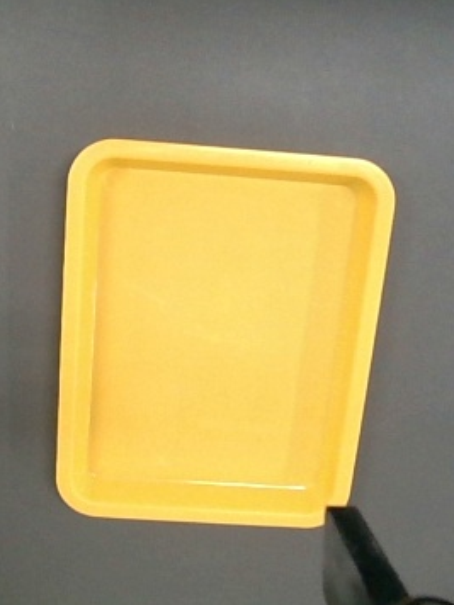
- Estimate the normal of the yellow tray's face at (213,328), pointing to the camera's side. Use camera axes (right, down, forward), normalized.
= (0.12, 0.24, -0.96)
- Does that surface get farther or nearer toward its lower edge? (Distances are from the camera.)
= Farther
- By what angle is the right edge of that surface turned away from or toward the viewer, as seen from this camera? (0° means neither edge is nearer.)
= Away by 6 degrees
